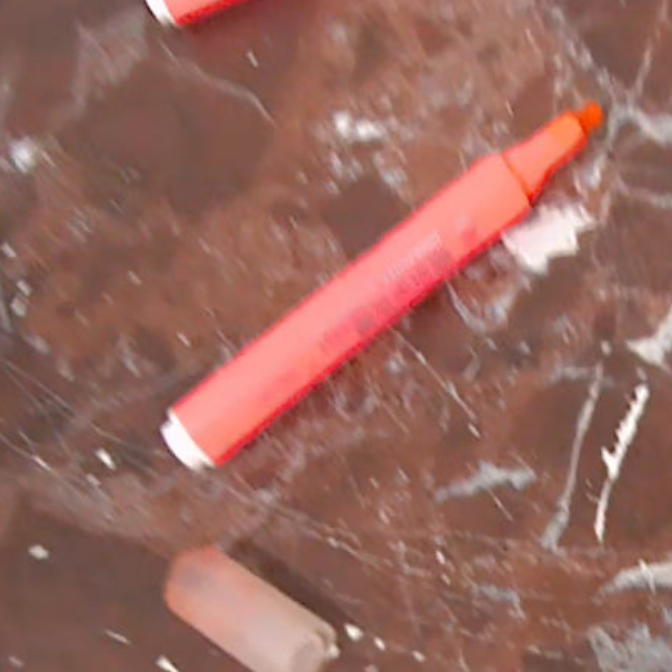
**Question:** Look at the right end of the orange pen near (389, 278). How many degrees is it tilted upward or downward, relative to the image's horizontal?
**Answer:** 39° up

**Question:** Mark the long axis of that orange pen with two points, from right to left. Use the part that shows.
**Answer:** (599, 106) and (174, 454)

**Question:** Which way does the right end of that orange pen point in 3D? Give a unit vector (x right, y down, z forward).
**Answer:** (0.79, -0.61, -0.08)

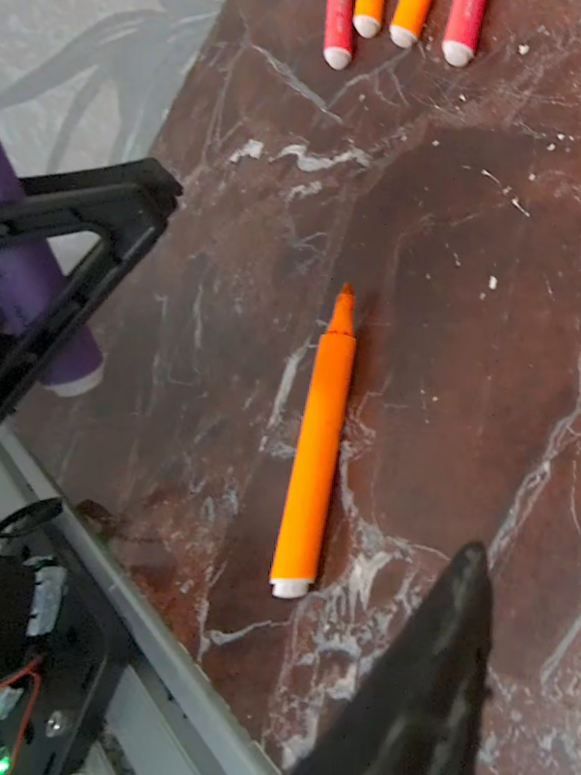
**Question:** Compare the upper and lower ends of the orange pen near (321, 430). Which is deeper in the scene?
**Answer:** upper

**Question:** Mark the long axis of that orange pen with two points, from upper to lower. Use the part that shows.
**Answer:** (350, 285) and (288, 598)

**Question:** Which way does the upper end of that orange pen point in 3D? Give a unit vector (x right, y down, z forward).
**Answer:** (0.16, -0.96, 0.23)

